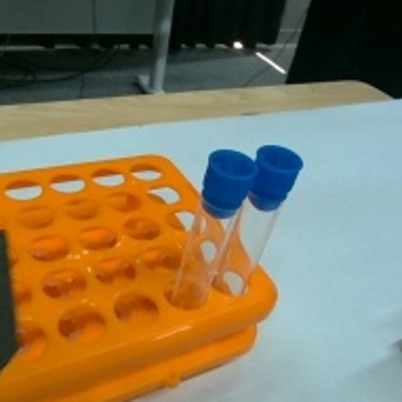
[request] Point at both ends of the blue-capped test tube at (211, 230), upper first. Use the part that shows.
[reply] (237, 152) and (185, 308)
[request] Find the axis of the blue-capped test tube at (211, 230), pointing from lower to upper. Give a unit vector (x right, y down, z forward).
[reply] x=0.21, y=-0.74, z=-0.64
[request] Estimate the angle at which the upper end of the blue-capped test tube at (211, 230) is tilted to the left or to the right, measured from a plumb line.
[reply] 2° right.
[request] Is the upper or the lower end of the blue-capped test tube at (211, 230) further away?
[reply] Lower.
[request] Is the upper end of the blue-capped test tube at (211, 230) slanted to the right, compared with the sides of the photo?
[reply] Yep.
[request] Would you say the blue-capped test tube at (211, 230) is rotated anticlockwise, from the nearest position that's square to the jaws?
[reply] Nope.
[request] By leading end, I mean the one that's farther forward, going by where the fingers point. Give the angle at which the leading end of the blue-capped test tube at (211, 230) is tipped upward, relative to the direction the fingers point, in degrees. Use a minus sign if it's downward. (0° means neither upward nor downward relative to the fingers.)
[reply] -62
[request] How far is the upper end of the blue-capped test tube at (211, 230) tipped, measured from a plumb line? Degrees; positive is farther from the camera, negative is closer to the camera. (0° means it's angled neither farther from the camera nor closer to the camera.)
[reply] -5
